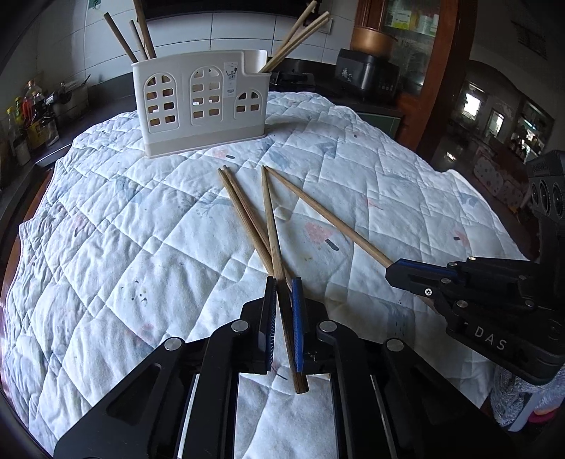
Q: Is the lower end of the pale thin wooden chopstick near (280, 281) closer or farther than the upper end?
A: Closer
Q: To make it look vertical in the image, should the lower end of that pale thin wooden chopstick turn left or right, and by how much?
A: Turn it 9 deg left
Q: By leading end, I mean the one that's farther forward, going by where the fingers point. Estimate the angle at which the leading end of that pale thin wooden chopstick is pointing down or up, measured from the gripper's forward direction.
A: 32 deg up
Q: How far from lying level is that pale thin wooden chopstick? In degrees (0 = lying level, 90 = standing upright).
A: 0 deg
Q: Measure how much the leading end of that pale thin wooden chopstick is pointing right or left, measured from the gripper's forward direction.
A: 10 deg left
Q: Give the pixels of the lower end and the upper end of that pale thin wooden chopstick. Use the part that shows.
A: (299, 393) and (263, 166)
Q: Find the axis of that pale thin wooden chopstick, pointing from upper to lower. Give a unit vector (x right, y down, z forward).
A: [0.14, 0.74, -0.66]
